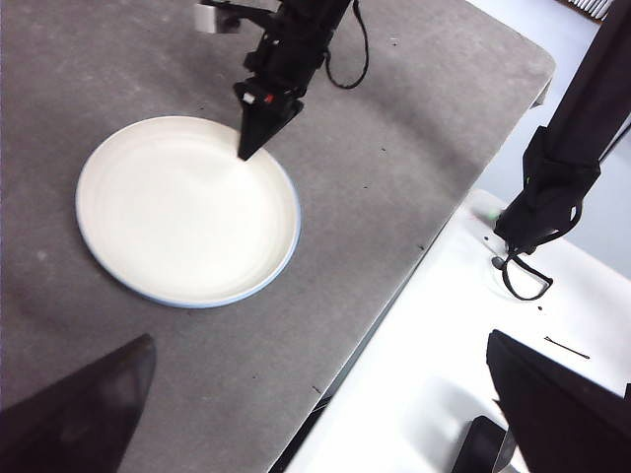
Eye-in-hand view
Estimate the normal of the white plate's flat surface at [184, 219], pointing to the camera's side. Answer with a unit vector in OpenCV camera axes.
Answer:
[0.25, -0.51, -0.82]
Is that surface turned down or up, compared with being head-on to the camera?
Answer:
up
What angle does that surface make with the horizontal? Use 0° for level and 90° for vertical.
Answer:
2°
